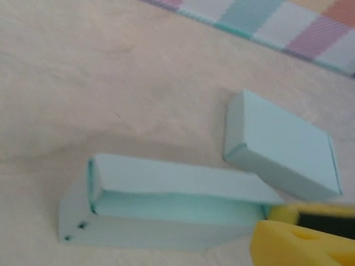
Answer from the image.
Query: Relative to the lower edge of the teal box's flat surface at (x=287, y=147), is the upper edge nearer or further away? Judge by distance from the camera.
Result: further away
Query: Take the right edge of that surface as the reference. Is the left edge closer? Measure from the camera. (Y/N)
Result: Y
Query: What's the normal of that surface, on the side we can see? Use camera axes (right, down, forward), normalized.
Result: x=0.50, y=-0.48, z=-0.72
